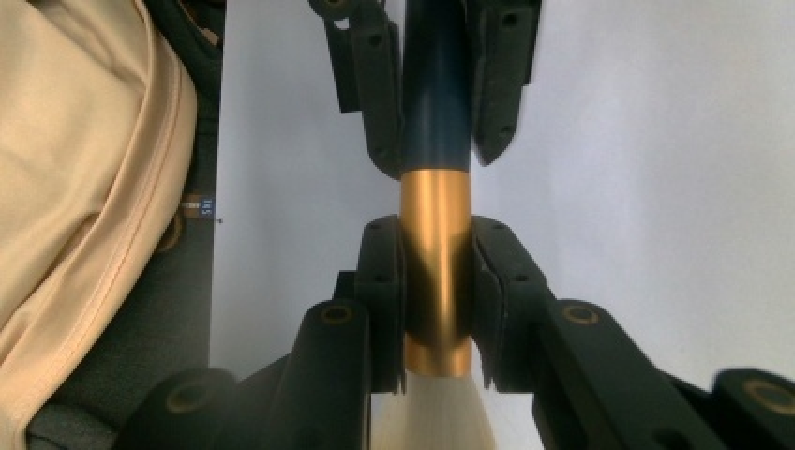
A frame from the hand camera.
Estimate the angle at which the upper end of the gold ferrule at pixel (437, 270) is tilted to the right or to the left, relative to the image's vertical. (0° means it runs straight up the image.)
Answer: left by 1 deg
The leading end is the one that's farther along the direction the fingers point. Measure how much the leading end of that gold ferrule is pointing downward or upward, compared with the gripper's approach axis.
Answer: up by 69 deg
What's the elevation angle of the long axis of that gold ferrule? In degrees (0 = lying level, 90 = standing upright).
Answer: 1 deg
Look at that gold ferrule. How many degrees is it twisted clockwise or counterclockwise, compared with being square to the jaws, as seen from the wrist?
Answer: CCW by 1 deg
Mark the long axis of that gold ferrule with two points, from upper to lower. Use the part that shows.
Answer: (435, 170) and (439, 375)
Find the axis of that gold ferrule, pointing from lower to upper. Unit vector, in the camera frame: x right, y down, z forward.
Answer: [-0.01, -1.00, 0.06]
